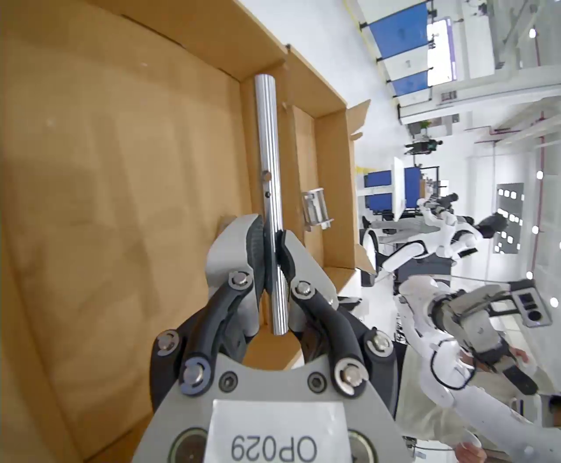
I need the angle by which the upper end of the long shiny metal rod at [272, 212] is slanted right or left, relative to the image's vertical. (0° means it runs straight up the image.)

Left by 3 degrees.

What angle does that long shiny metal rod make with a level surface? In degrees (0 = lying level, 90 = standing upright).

2 degrees.

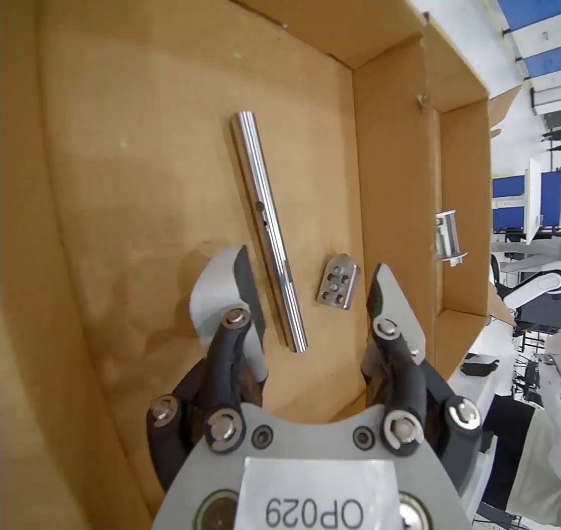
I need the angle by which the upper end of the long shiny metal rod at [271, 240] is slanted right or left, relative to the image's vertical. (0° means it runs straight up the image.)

Left by 14 degrees.

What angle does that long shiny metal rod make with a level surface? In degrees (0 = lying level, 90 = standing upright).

2 degrees.

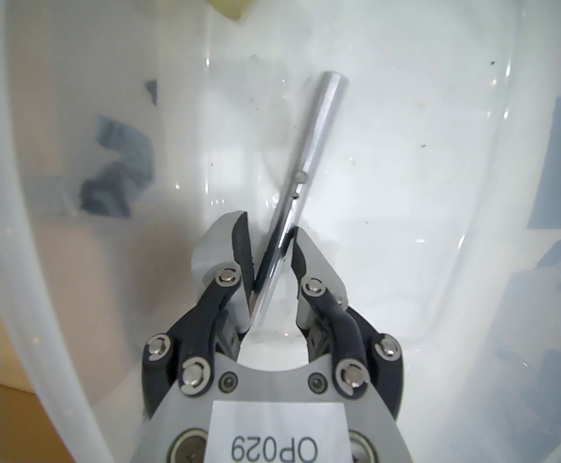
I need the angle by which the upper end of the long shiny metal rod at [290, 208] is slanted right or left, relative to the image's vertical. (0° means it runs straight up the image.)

Right by 19 degrees.

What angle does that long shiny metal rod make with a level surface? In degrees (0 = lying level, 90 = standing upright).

4 degrees.

